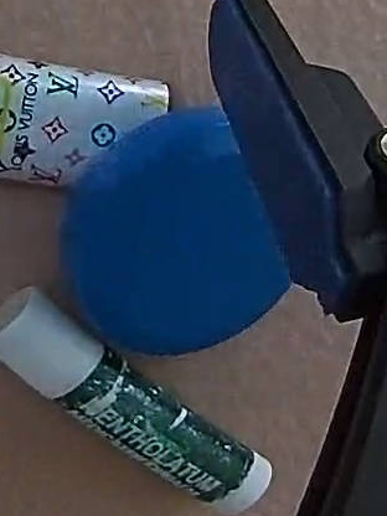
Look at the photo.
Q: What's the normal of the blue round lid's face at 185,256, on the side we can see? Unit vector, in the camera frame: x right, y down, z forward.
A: (0.44, 0.45, -0.78)
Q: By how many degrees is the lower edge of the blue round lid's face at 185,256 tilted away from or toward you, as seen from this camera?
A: 30° away
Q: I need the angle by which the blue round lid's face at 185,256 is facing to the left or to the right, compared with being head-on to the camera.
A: 29° right
